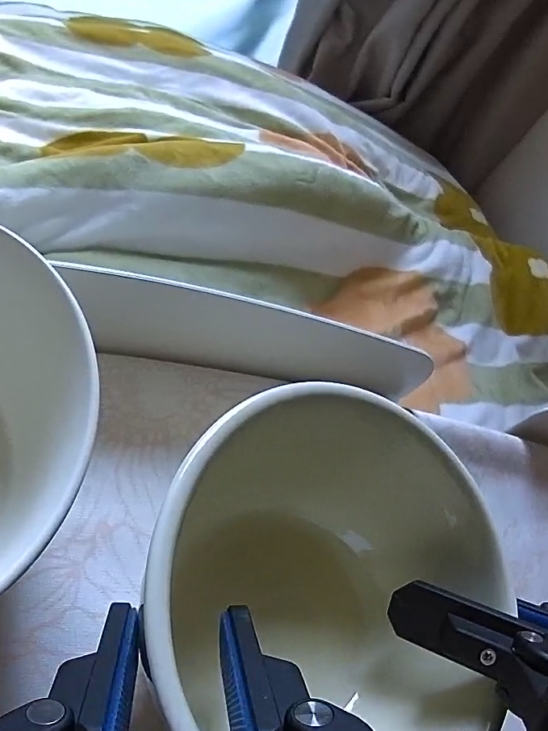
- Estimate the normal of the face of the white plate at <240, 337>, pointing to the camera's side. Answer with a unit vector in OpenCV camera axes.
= (0.25, 0.67, -0.70)
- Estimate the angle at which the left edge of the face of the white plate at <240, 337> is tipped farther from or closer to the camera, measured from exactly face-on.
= 16° closer.
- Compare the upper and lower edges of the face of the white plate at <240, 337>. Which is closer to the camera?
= Upper.
